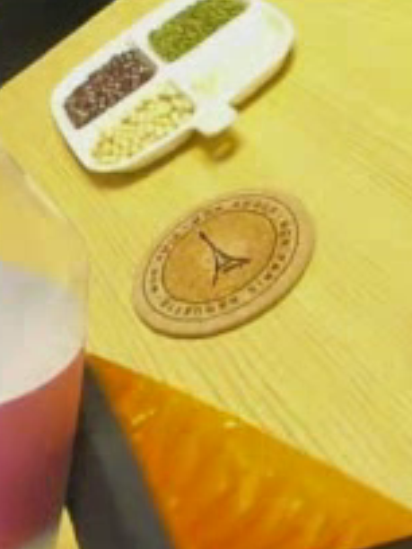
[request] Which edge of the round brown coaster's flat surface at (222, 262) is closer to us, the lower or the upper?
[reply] lower
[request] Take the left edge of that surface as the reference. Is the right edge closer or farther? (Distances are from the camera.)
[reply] closer
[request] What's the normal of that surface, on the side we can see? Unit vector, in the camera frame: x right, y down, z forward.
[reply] [-0.35, -0.59, -0.73]
